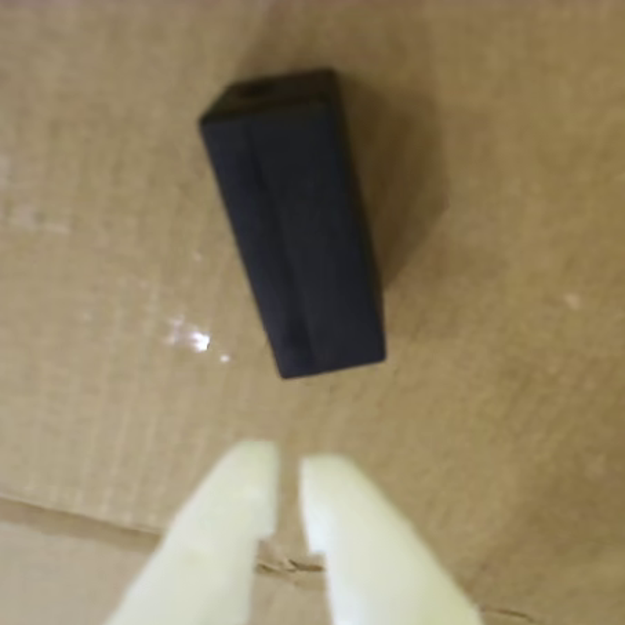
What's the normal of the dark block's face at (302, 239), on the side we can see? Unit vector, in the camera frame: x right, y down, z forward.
x=0.02, y=0.62, z=-0.79
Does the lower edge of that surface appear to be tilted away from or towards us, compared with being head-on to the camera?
Away
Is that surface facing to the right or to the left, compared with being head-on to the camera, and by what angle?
Right by 1°
